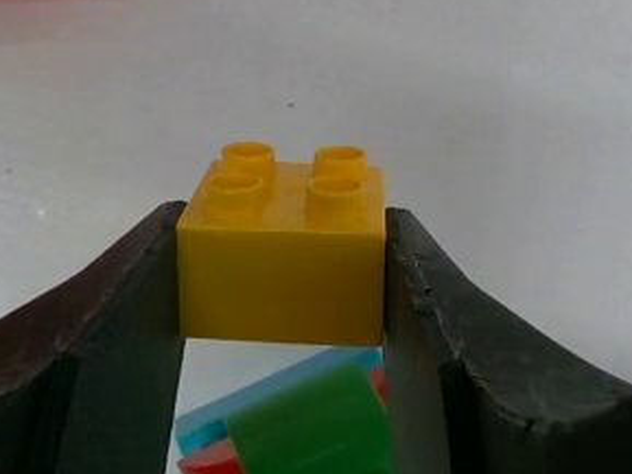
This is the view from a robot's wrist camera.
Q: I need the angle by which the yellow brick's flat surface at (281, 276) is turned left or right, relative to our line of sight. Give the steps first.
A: Normal (right, down, forward): x=-0.05, y=0.45, z=-0.89
Result: 6° left.
